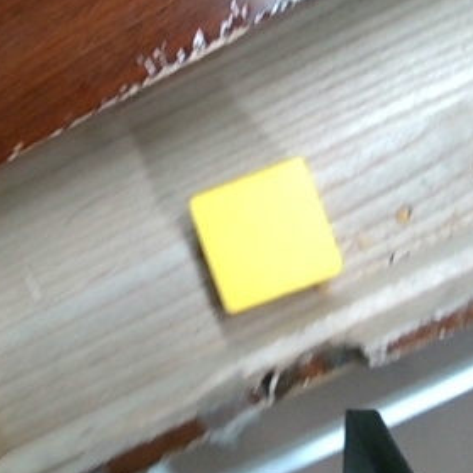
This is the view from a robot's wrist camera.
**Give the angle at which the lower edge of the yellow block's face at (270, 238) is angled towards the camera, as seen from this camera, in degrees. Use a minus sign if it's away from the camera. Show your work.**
Normal (right, down, forward): [-0.04, 0.01, -1.00]
Result: -1

